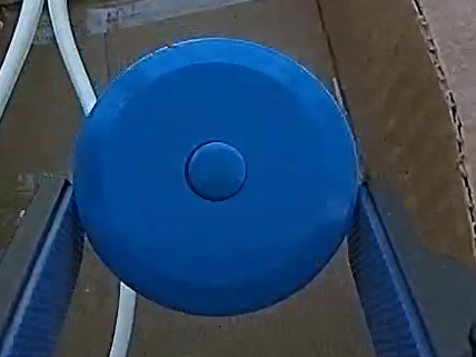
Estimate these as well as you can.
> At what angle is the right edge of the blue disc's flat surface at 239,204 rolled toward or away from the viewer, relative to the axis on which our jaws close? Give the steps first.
Normal (right, down, forward): (-0.02, -0.11, -0.99)
Line between the fingertips: (1.00, 0.00, 0.04)
Result: toward the viewer by 4°
